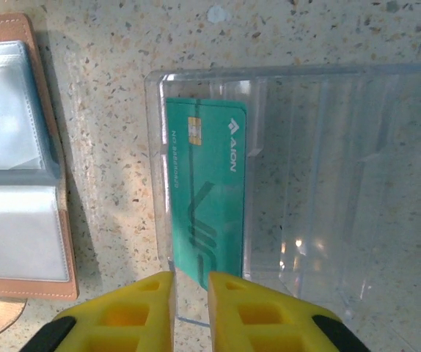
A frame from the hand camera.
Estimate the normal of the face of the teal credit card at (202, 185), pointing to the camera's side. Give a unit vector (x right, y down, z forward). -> x=-0.67, y=0.24, z=-0.70
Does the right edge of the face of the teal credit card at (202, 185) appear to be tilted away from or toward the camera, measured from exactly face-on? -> toward
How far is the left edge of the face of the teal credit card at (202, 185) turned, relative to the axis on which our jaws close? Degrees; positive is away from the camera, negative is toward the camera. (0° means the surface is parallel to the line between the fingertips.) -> 46
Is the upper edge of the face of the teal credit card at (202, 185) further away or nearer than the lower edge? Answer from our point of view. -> nearer
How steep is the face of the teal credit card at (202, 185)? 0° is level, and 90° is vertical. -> 38°
